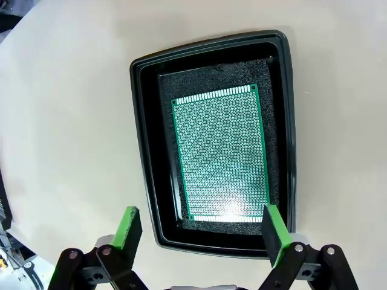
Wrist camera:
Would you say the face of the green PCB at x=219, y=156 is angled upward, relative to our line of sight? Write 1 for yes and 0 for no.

0

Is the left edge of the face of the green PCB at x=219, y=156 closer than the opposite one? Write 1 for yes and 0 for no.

0

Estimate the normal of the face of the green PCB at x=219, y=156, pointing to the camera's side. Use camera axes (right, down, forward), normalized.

[-0.38, 0.14, -0.91]

